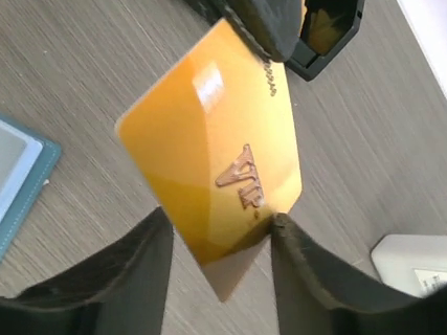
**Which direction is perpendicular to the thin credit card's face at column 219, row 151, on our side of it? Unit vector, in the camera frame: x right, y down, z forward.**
x=0.64, y=0.37, z=-0.67

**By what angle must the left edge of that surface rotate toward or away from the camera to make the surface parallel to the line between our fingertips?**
Turn it away from the camera by 41°.

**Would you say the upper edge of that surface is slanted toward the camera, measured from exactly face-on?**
Yes.

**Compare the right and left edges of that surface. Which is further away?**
Right.

